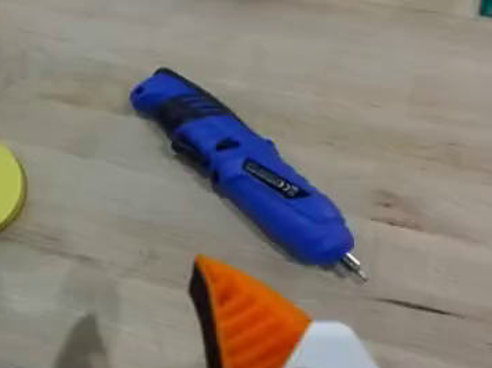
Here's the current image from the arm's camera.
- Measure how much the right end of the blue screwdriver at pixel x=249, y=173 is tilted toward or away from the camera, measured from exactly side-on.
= 9° toward
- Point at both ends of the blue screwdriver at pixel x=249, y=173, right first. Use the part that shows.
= x=364, y=281 and x=145, y=75
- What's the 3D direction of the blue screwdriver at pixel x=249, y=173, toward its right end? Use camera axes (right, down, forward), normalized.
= (0.70, 0.70, -0.13)
